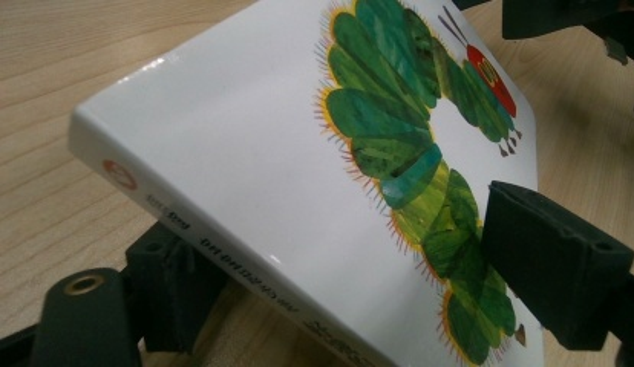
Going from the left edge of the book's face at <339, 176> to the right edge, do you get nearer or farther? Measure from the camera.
farther

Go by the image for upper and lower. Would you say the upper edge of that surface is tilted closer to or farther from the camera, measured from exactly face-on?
farther from the camera

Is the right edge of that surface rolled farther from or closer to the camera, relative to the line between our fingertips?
farther from the camera

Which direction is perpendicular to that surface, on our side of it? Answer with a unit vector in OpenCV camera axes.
x=0.55, y=-0.37, z=-0.75

